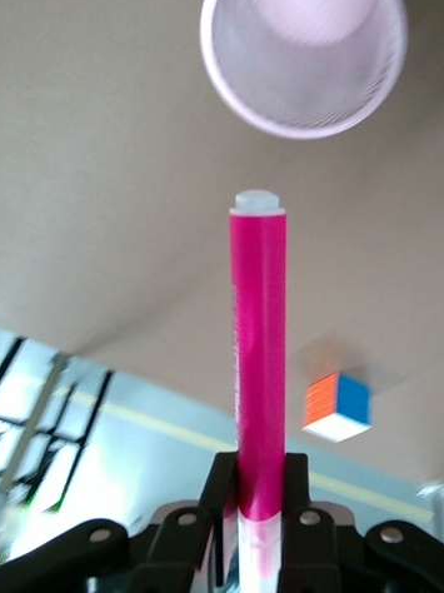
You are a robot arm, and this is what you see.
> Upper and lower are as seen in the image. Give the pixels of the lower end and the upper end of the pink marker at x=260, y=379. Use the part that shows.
x=261, y=592 and x=260, y=190
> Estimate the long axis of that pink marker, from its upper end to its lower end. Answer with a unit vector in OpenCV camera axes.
[0.04, 0.90, 0.43]
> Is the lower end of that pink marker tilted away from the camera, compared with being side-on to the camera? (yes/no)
Yes
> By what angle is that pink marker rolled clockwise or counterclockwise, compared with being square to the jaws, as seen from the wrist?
3° clockwise
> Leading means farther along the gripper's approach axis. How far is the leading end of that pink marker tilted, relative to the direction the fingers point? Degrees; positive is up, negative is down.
-69
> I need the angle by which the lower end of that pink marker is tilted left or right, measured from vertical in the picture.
0°
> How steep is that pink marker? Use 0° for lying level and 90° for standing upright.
27°
